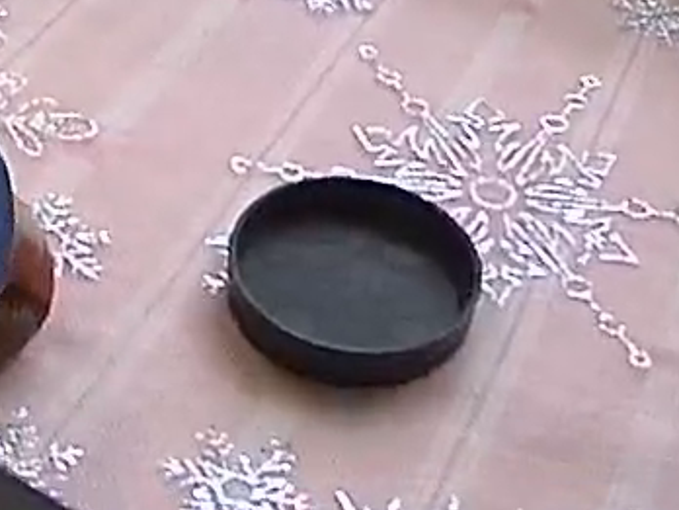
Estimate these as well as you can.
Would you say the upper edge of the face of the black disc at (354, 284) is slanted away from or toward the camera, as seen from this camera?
Away.

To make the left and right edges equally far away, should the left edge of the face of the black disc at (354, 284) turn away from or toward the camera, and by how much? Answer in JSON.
{"turn": "away", "degrees": 9}

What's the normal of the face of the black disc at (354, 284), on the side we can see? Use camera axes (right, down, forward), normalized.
[0.11, -0.69, -0.72]

